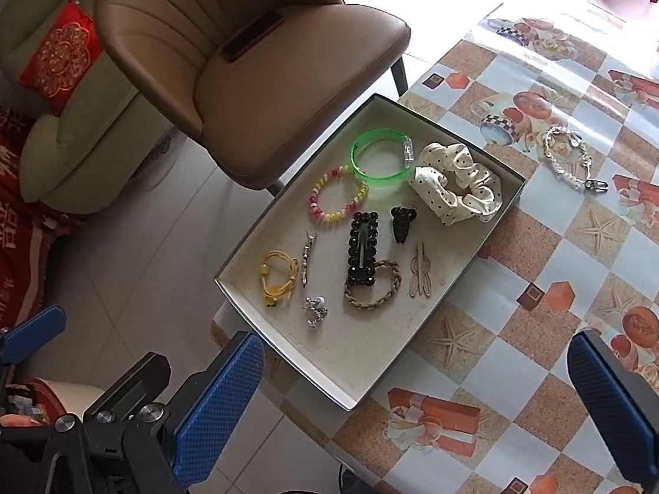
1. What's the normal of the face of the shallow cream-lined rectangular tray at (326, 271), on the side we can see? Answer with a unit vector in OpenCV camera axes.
x=-0.31, y=-0.27, z=-0.91
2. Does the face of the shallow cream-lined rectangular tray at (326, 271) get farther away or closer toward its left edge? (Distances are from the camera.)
Farther away
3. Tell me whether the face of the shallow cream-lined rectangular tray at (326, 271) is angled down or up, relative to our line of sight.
Up
